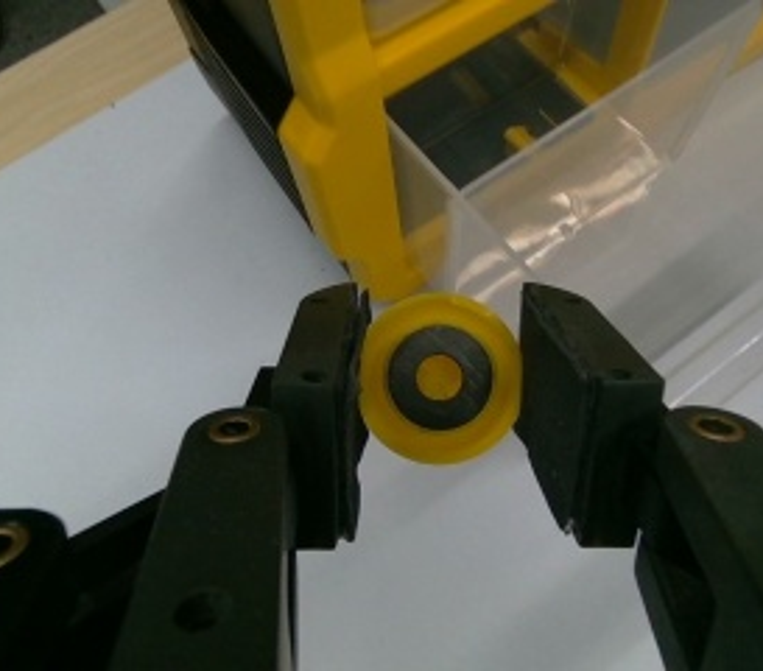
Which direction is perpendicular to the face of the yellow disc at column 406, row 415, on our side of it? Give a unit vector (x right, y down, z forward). (-0.11, -0.03, -0.99)
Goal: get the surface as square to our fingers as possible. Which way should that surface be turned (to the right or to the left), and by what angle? turn it 5° right
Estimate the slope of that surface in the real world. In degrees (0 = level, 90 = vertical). 22°
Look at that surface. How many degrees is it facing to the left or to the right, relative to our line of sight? 4° left
